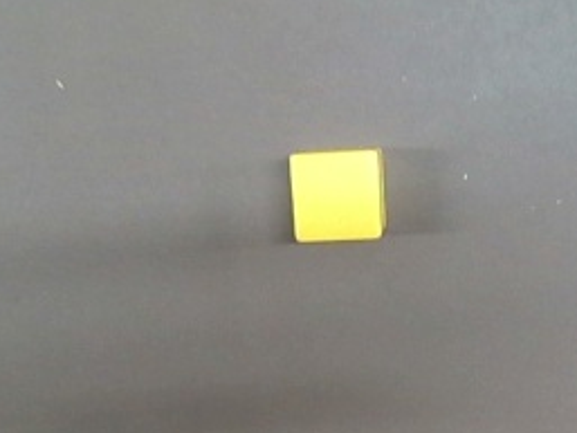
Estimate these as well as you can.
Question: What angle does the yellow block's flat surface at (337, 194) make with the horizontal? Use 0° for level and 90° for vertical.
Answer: 4 degrees

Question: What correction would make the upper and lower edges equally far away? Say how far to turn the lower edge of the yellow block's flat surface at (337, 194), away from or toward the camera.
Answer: turn it toward the camera by 1 degree

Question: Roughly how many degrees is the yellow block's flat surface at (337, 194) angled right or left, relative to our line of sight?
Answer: left by 6 degrees

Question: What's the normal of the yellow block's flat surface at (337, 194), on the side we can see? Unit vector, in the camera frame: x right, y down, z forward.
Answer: [-0.16, 0.05, -0.99]

